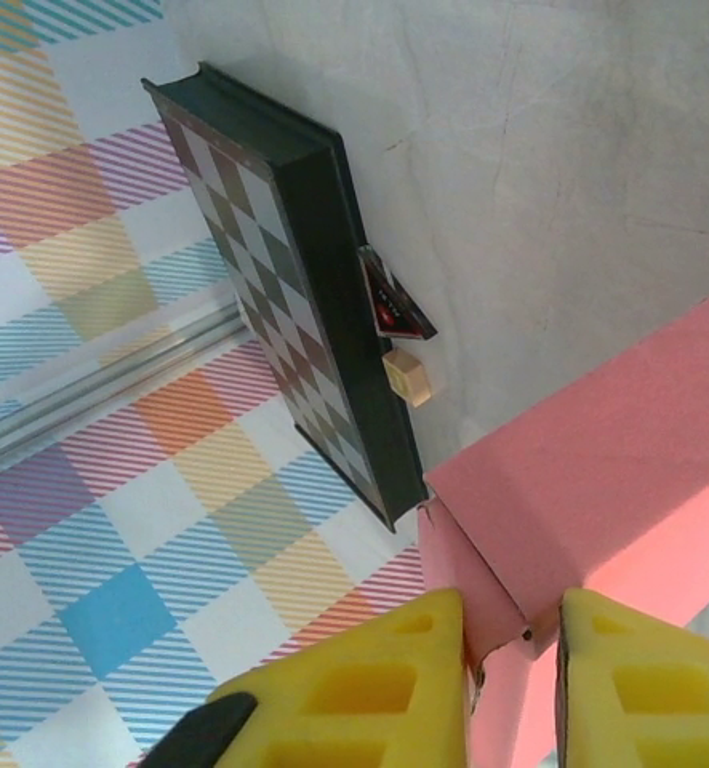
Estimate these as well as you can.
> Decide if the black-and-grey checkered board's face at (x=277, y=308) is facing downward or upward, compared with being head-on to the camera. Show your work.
Normal (right, down, forward): [-0.82, 0.51, -0.27]
Result: Down
